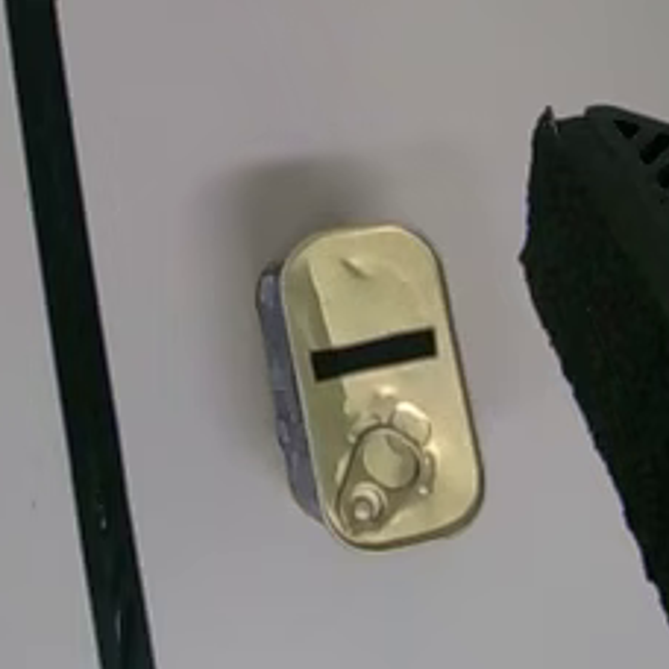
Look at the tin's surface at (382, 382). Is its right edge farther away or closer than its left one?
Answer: farther away
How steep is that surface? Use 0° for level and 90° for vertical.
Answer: 1 deg
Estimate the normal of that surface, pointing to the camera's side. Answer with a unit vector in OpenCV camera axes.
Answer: (0.28, -0.03, -0.96)
